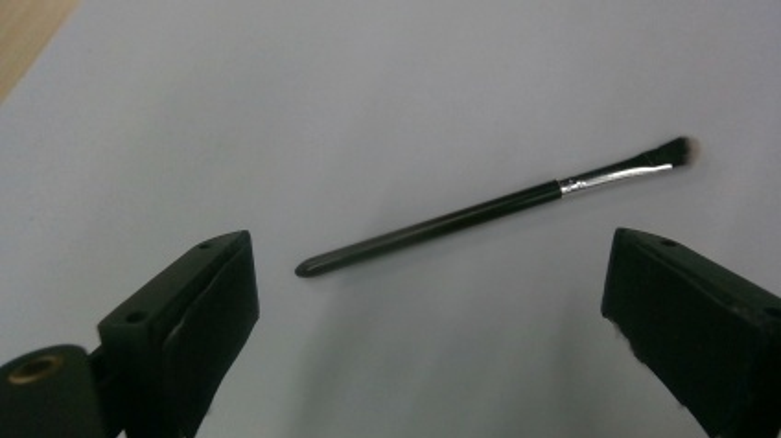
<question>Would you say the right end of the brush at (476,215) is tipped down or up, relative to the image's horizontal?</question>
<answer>Up</answer>
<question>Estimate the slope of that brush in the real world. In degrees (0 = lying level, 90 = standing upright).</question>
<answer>0 degrees</answer>
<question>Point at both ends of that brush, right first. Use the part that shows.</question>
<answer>(697,147) and (295,271)</answer>
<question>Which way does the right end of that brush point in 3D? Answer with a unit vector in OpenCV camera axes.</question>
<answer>x=0.95, y=-0.30, z=-0.06</answer>
